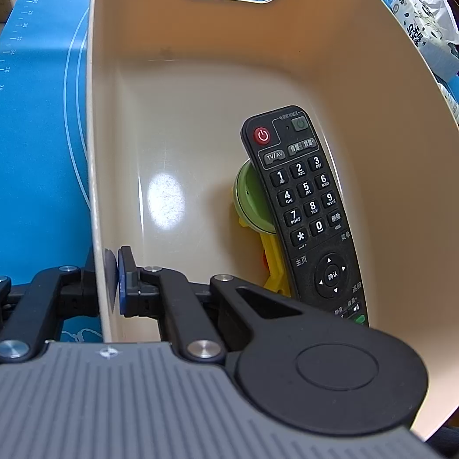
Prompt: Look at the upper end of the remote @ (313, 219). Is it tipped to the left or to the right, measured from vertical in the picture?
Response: left

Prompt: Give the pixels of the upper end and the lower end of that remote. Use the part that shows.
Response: (269, 108) and (340, 334)

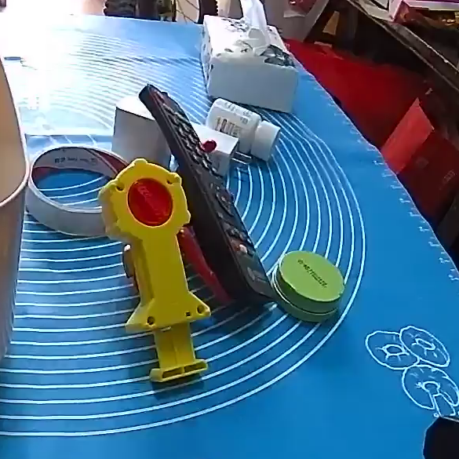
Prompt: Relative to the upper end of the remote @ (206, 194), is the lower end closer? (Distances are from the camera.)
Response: yep

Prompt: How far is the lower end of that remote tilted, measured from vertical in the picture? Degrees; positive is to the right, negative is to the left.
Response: 23

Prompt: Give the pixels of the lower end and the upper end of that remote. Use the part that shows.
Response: (252, 309) and (153, 82)

